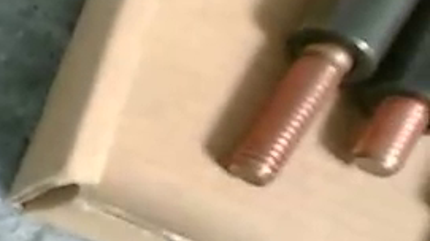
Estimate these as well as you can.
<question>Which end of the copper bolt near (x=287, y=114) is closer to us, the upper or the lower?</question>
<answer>the lower end</answer>
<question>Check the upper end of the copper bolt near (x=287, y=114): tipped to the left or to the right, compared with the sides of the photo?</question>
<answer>to the right</answer>
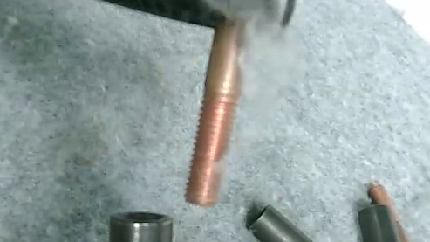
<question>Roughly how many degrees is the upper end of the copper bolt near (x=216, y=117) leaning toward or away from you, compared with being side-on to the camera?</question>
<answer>away from me by 6 degrees</answer>
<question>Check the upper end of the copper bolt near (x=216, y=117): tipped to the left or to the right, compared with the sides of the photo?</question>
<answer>to the right</answer>
